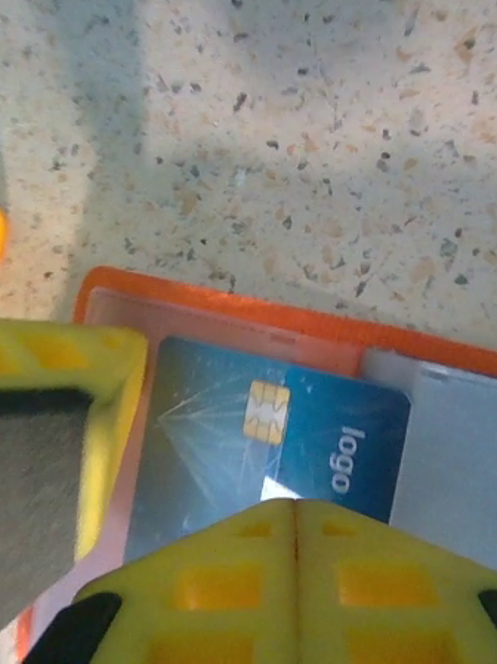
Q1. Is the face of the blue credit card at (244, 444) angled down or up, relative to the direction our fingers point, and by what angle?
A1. up by 31°

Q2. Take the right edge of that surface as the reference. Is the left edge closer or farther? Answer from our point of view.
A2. farther

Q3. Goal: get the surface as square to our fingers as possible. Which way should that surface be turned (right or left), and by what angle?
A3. turn it right by 25°

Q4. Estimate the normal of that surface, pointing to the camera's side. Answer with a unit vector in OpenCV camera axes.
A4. [-0.44, -0.04, -0.90]

